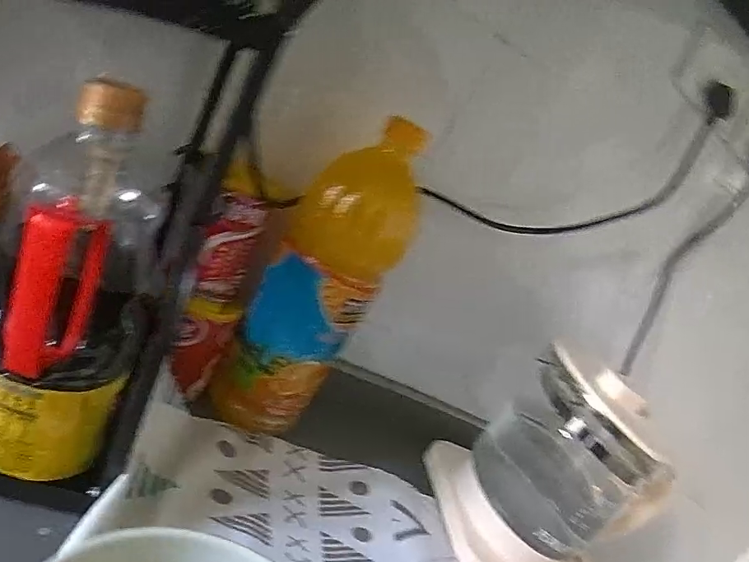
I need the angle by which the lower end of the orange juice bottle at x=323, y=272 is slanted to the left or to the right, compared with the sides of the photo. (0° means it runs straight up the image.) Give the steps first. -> Ends: lower x=242, y=429; upper x=401, y=117
Result: Left by 27°.
